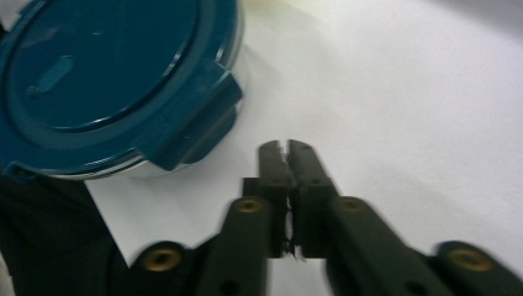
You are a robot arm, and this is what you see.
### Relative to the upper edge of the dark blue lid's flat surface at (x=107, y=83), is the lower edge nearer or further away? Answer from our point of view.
nearer

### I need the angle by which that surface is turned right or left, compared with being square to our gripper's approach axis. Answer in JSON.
{"direction": "left", "degrees": 16}

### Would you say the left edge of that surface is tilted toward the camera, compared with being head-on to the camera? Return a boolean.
false

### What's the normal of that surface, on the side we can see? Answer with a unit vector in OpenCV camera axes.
[-0.22, -0.30, -0.93]

